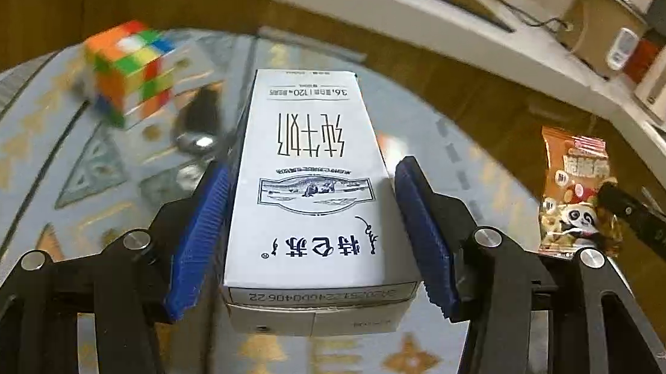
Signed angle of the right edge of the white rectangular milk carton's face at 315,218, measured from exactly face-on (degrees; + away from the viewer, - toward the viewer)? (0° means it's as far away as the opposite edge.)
4
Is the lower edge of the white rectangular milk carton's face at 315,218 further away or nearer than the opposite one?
Nearer
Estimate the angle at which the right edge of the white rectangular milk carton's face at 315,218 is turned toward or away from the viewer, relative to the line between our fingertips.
Away by 2 deg
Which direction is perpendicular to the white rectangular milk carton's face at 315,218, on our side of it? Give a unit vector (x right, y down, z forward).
[0.08, -0.70, -0.71]
